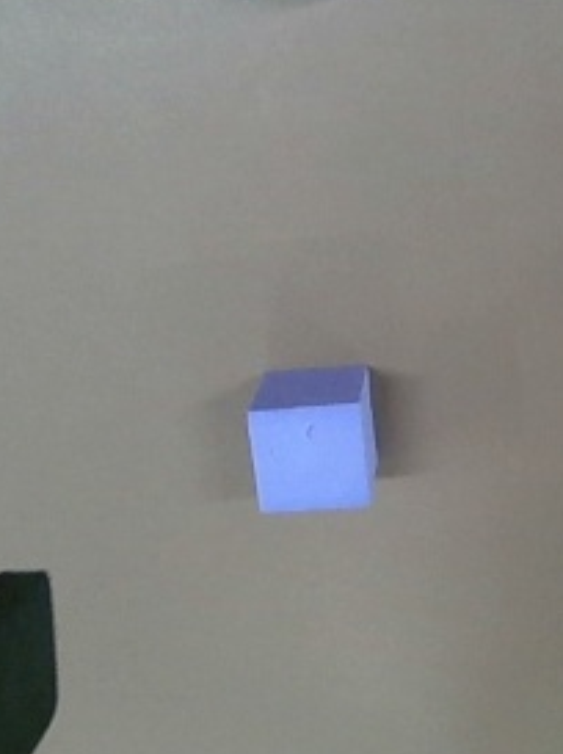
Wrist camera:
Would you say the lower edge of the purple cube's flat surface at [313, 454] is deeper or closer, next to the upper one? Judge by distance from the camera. deeper
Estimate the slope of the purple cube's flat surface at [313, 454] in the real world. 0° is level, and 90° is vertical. 0 degrees
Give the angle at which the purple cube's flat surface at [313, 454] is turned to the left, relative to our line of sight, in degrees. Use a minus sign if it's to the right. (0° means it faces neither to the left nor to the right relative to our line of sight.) 7
